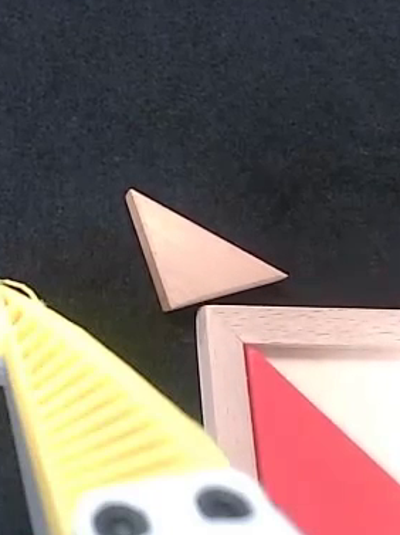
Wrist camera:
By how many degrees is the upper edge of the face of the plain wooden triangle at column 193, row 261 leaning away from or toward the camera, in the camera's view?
14° away from the camera
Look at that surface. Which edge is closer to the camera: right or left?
the left edge
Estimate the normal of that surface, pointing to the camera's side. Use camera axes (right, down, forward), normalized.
(0.29, -0.23, -0.93)
